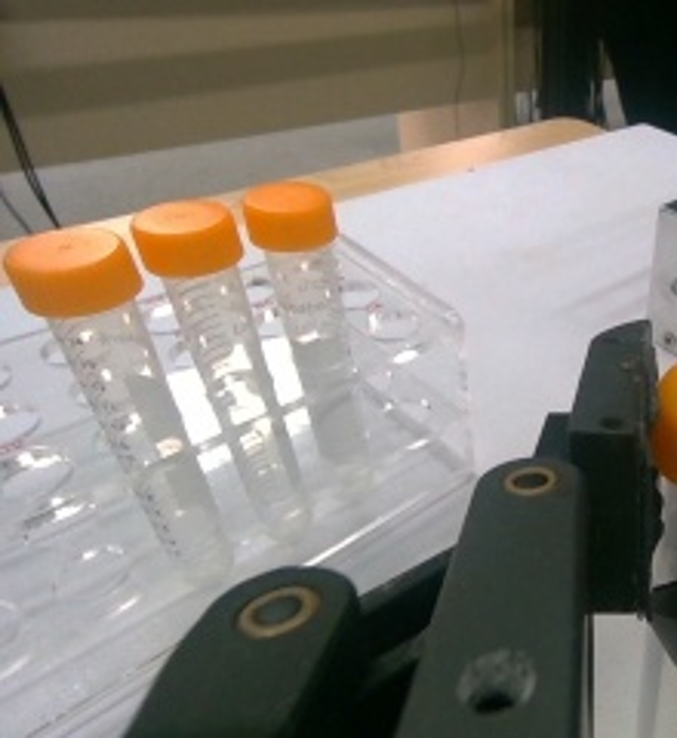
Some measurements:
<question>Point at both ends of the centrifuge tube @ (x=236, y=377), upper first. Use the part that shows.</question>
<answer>(x=174, y=202) and (x=294, y=540)</answer>
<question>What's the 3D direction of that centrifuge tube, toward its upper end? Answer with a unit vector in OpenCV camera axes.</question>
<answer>[-0.17, -0.80, -0.58]</answer>
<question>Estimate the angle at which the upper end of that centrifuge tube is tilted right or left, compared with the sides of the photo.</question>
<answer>20° left.</answer>
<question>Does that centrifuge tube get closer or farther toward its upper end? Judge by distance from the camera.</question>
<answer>Closer.</answer>
